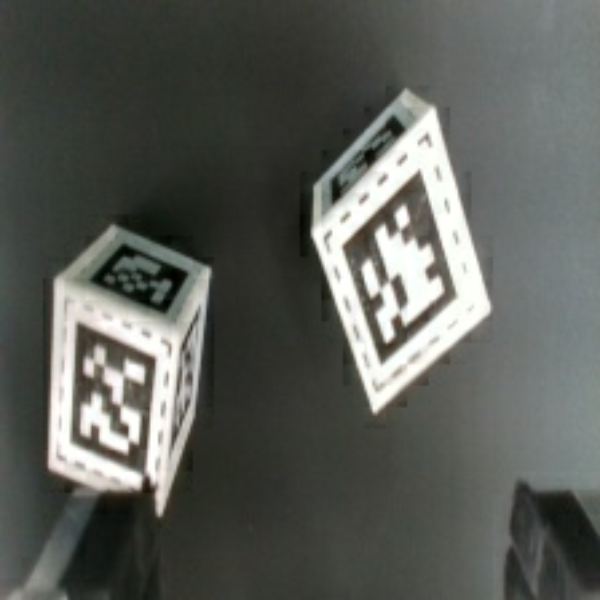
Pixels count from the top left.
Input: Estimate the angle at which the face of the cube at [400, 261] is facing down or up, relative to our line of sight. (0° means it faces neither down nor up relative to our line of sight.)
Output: down by 16°
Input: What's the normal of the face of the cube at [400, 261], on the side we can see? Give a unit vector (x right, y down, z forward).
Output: [-0.06, 0.31, -0.95]
